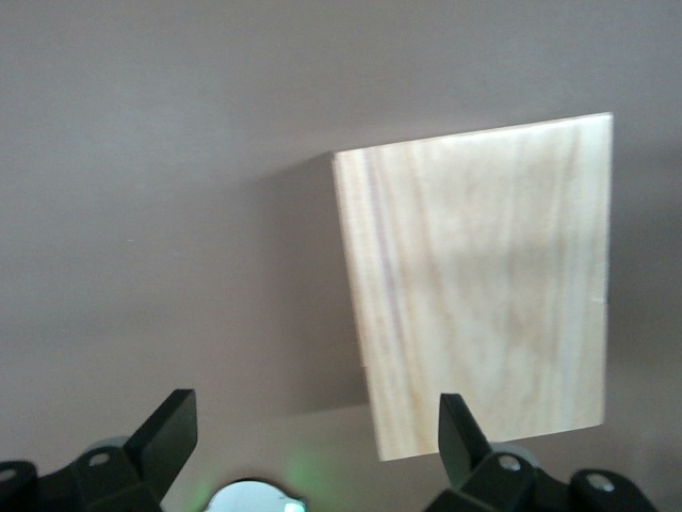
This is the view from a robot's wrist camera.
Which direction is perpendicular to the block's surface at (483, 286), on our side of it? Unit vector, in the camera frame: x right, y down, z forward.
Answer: (0.06, 0.25, -0.97)
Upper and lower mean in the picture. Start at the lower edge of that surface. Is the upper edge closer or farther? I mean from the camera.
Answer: Closer.
